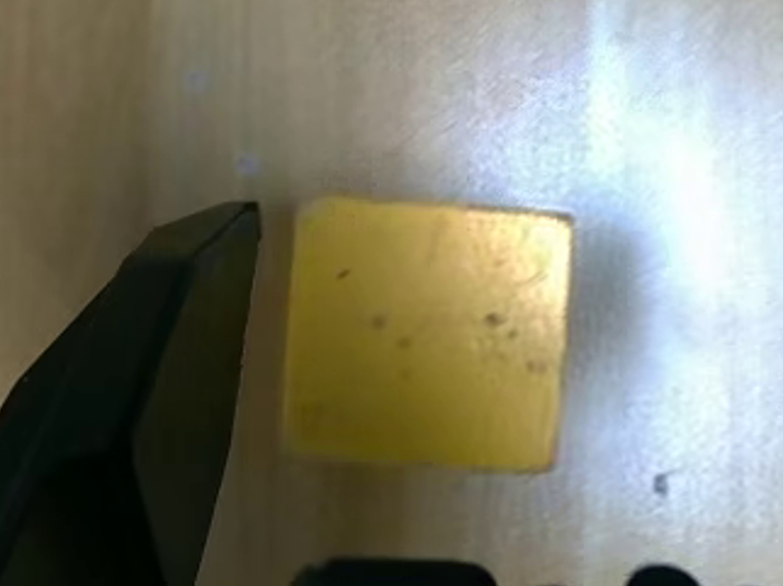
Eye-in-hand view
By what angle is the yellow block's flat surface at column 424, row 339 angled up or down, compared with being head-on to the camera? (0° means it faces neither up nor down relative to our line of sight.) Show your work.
Normal (right, down, forward): [-0.13, 0.03, -0.99]
Result: down by 5°
